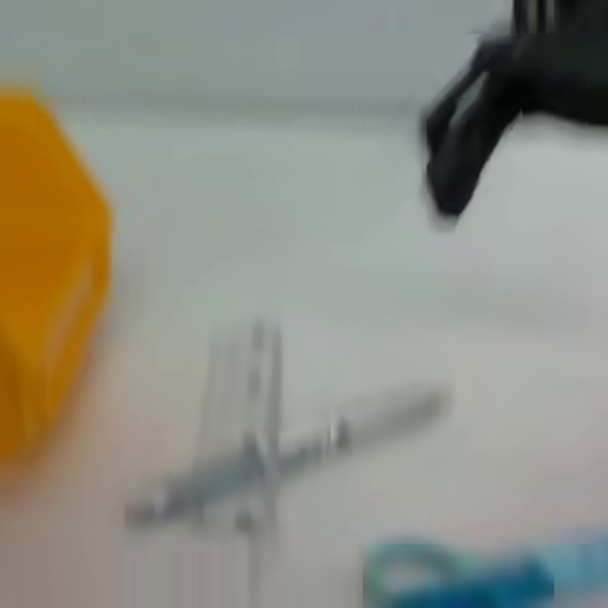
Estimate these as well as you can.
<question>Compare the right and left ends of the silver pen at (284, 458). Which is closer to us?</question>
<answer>Left</answer>
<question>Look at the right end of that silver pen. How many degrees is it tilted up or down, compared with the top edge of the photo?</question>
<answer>21 degrees up</answer>
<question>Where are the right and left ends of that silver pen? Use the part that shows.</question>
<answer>(447, 397) and (126, 519)</answer>
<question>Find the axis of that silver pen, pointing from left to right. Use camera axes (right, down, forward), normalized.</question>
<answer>x=0.75, y=-0.25, z=0.61</answer>
